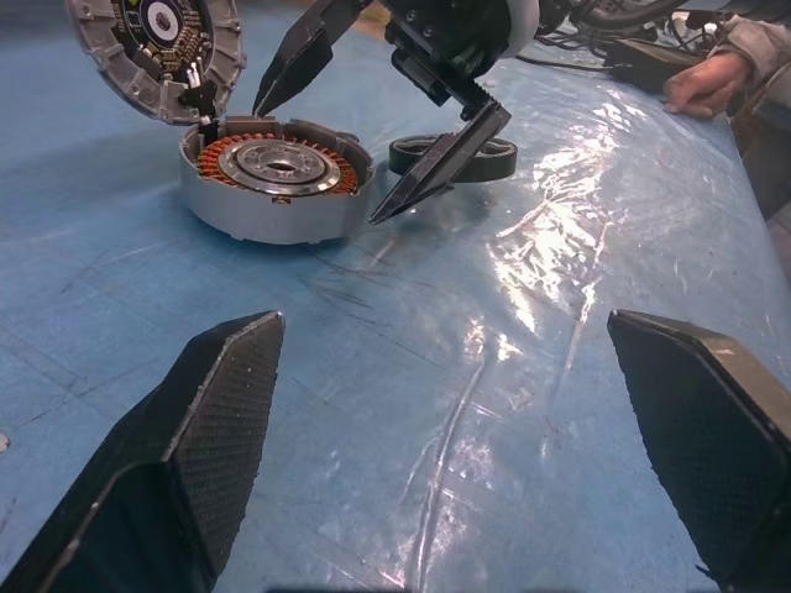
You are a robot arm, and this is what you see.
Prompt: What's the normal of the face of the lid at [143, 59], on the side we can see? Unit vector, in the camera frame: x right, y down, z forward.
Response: [0.82, 0.25, -0.52]

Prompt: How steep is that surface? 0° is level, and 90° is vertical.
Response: 71 degrees

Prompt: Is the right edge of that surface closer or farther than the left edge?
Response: farther

